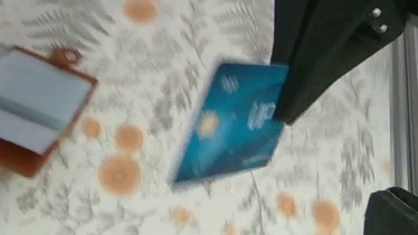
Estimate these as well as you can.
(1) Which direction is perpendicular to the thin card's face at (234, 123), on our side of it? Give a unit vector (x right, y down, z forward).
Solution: [0.77, 0.42, -0.49]
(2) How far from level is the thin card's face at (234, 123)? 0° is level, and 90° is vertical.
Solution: 67 degrees.
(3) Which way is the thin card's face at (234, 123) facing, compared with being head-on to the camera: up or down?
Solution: Down.
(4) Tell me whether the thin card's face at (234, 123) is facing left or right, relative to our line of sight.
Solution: Right.
